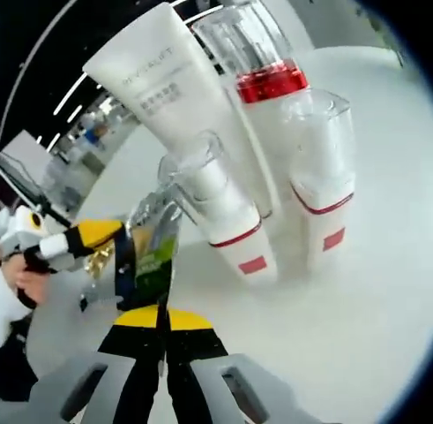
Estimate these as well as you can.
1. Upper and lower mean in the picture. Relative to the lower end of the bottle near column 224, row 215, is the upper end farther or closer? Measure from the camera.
closer
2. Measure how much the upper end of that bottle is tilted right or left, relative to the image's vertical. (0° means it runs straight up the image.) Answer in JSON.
{"direction": "left", "degrees": 33}
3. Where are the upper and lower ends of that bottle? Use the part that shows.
column 176, row 148 and column 266, row 286
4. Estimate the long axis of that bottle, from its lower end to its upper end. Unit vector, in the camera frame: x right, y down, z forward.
x=-0.48, y=-0.68, z=-0.56
